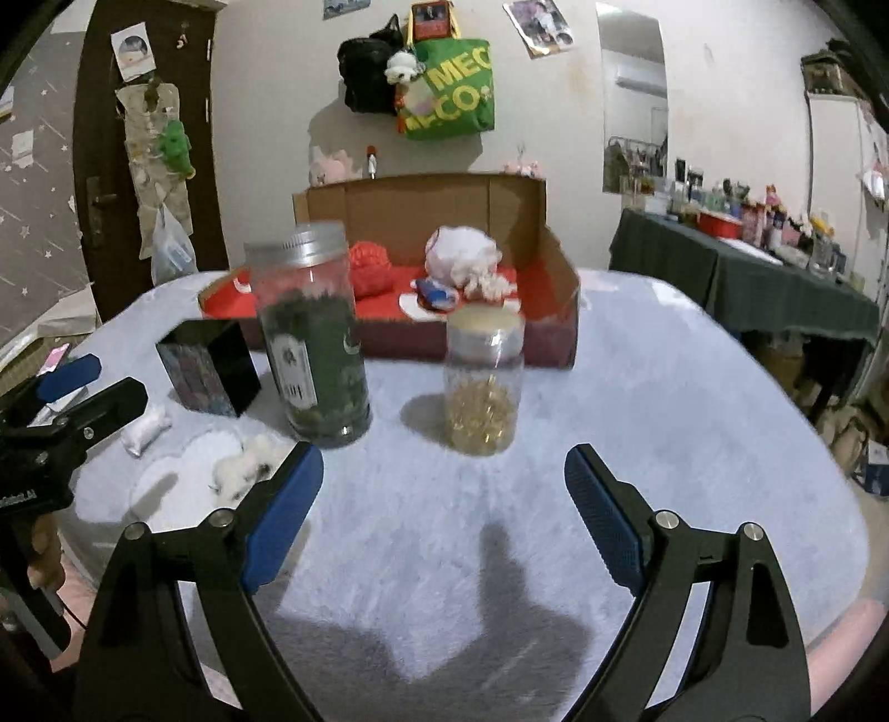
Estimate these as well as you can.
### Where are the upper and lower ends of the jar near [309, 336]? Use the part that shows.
[292, 225] and [336, 446]

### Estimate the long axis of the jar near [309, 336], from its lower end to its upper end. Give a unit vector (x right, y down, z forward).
x=-0.03, y=-0.89, z=-0.46

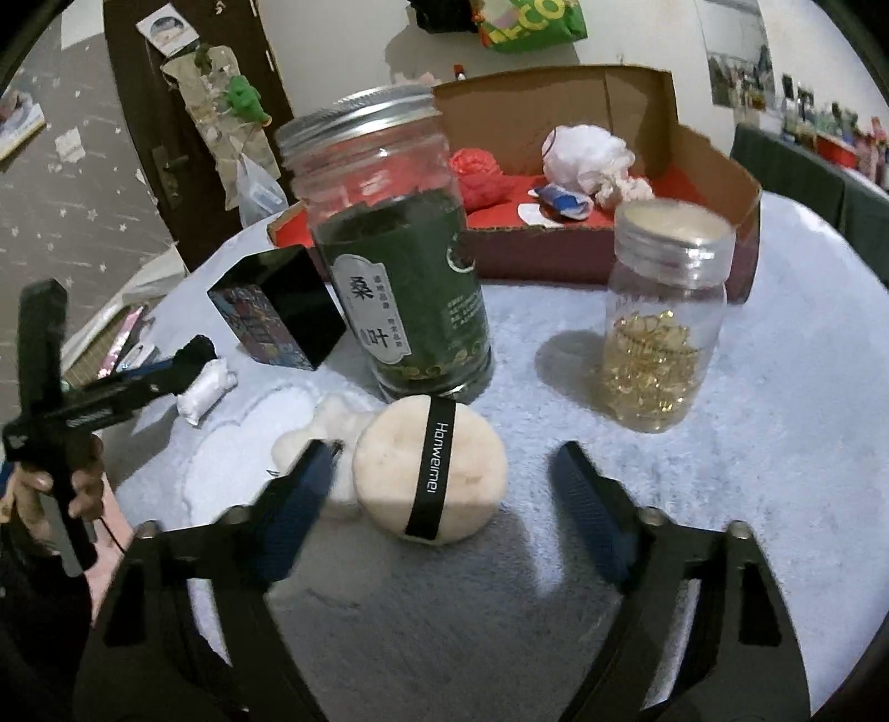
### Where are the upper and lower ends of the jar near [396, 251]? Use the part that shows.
[354, 94] and [441, 410]

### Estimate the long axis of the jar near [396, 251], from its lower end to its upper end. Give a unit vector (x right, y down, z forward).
x=-0.19, y=-0.77, z=-0.60

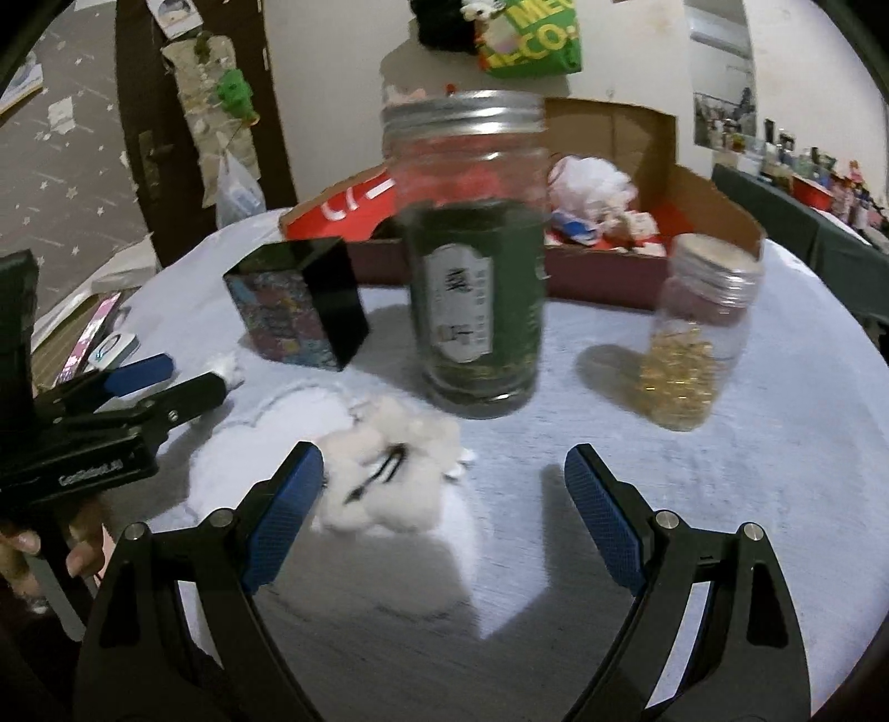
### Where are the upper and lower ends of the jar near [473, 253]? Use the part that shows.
[459, 92] and [481, 417]

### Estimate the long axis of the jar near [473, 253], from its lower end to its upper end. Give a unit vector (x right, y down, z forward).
x=-0.09, y=-0.81, z=-0.58

